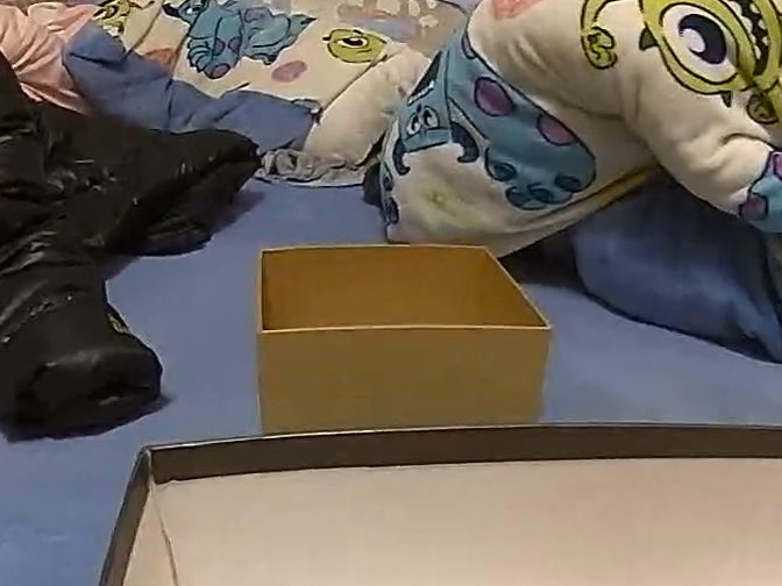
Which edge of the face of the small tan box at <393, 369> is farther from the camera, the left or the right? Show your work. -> Normal (right, down, forward): (0.15, 0.35, -0.93)
Result: Right
